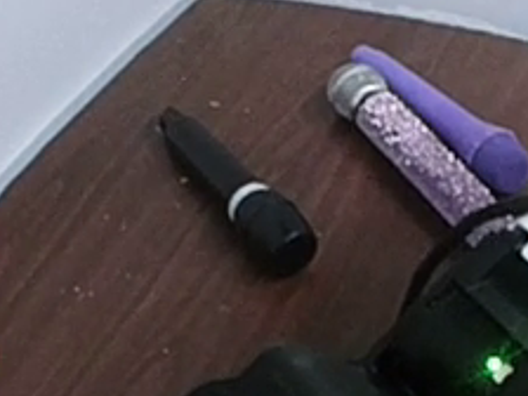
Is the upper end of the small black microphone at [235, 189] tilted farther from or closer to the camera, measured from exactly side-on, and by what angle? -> Farther by 52 deg
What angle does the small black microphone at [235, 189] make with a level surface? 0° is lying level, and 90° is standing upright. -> 4 deg
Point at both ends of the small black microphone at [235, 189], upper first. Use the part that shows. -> [163, 111] and [305, 266]
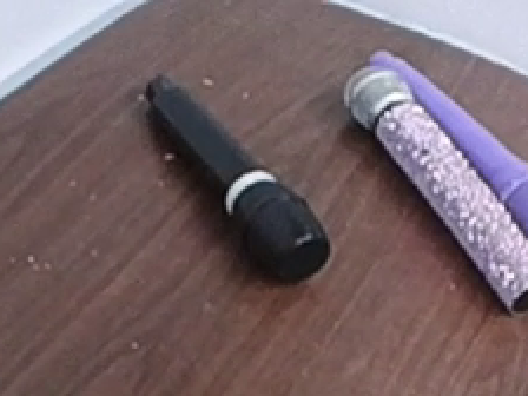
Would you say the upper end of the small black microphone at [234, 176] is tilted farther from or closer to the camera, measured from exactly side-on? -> Farther
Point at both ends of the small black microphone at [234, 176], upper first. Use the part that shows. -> [148, 83] and [317, 271]
